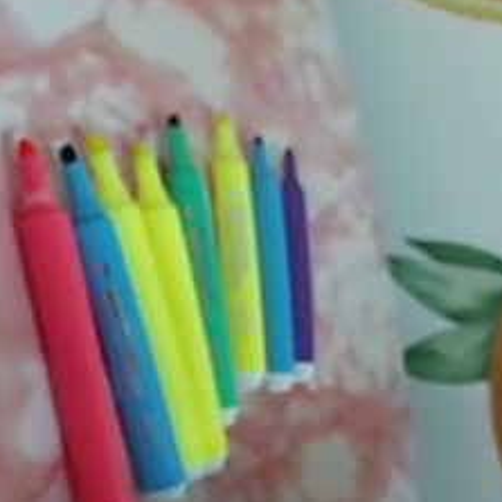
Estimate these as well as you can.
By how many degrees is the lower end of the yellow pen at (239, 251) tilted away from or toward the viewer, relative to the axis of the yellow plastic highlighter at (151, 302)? 20° toward
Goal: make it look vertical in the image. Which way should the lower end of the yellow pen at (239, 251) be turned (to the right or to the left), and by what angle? turn it 7° left
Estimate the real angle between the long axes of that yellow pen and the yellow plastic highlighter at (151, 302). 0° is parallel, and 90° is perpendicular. 22°
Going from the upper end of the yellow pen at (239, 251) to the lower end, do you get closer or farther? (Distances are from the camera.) closer
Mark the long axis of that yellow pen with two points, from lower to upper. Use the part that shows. (253, 388) and (220, 116)
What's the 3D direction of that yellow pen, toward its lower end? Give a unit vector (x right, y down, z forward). (0.09, 0.95, -0.29)
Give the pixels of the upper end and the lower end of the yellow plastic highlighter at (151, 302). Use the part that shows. (96, 134) and (199, 474)
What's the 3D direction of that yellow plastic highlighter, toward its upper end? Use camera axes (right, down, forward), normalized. (-0.26, -0.96, -0.06)
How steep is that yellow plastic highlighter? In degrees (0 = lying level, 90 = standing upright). 3°
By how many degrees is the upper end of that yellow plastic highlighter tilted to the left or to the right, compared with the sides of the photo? 17° left
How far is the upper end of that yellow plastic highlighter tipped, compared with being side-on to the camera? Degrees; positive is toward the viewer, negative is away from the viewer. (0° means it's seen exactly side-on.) 5
